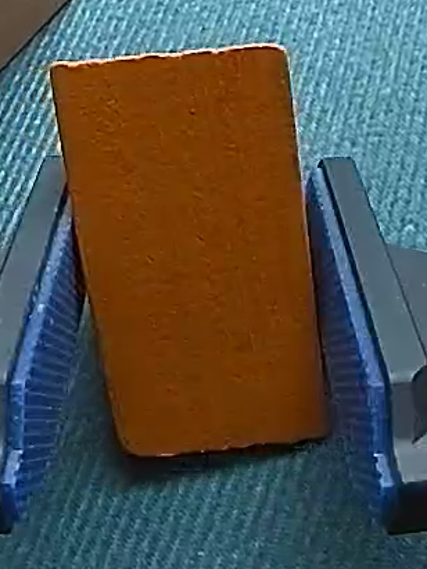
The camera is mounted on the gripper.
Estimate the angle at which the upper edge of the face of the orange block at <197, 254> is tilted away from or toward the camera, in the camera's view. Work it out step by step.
Normal (right, down, forward): (0.04, 0.38, -0.92)
Result: toward by 20°
